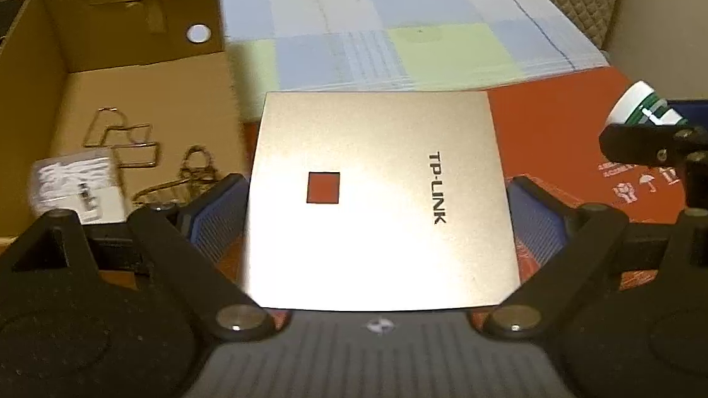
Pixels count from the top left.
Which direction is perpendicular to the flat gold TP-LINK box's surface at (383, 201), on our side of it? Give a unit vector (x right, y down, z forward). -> [-0.04, -0.44, -0.90]
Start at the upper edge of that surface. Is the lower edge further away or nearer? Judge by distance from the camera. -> nearer
